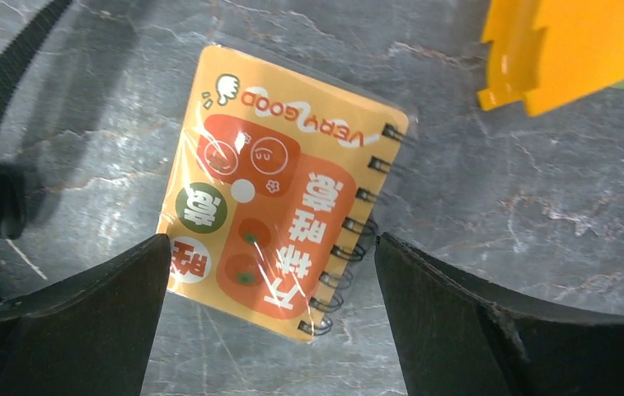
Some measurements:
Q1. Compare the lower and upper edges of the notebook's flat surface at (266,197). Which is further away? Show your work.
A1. Normal (right, down, forward): x=0.02, y=0.26, z=-0.97
Result: lower

